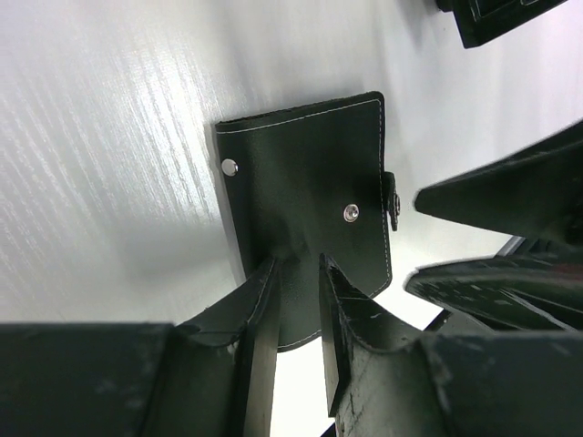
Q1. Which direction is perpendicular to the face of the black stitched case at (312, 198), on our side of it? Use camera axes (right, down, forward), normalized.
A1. (0.58, 0.22, -0.79)

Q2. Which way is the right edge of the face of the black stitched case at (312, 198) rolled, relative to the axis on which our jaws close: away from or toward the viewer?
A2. away from the viewer

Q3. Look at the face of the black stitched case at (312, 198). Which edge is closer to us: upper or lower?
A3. the upper edge

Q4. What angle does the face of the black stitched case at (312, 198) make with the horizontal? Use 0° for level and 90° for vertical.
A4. 3 degrees

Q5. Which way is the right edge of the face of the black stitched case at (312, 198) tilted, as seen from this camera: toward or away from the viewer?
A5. away from the viewer

